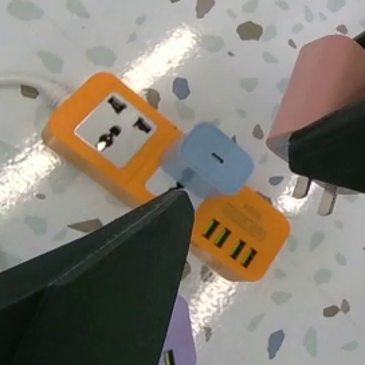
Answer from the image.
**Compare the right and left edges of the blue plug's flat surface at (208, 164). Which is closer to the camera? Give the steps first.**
Normal (right, down, forward): [0.24, -0.06, -0.97]
Result: left

